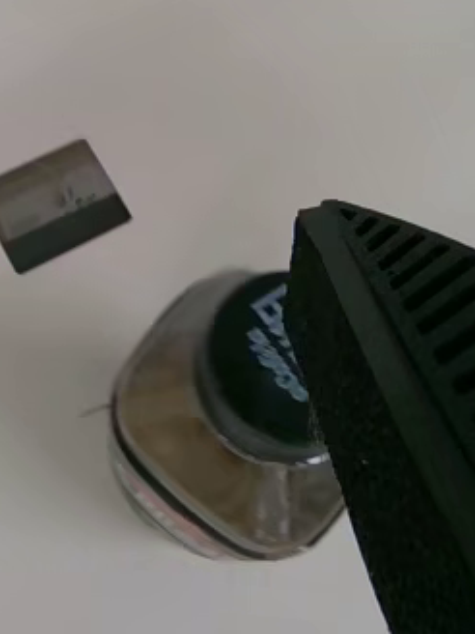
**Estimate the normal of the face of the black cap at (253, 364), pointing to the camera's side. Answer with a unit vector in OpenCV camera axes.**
x=0.15, y=-0.26, z=-0.95

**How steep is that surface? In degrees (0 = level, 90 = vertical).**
3°

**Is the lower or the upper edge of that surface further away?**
Upper

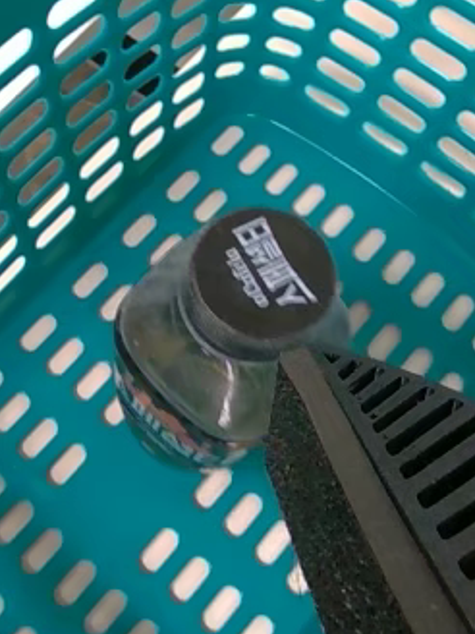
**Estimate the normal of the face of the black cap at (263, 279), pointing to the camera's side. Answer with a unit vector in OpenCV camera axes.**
x=0.20, y=-0.31, z=-0.93

